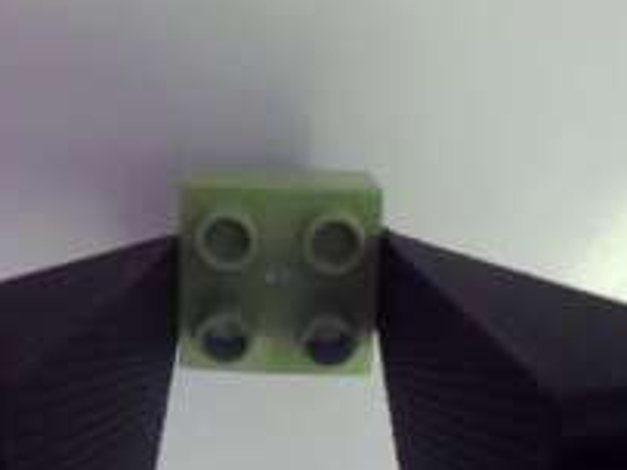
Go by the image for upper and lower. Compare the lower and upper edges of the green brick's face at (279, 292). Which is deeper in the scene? lower
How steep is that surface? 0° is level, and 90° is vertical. 3 deg
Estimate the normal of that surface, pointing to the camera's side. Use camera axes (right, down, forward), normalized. x=0.03, y=0.27, z=-0.96
